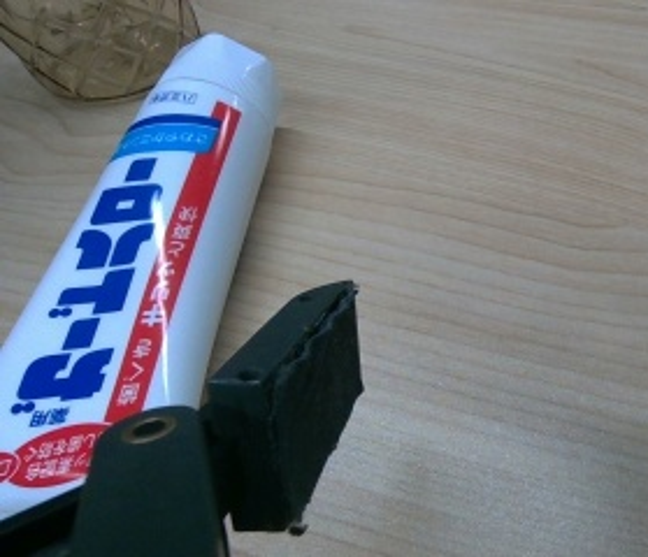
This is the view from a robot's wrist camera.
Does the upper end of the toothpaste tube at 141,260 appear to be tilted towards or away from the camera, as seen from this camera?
Away from the camera
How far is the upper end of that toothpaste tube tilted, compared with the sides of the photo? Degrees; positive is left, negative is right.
-26
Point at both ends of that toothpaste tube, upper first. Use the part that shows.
244,45 and 15,519
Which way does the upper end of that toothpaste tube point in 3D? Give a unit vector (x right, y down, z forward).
x=0.25, y=-0.89, z=0.38
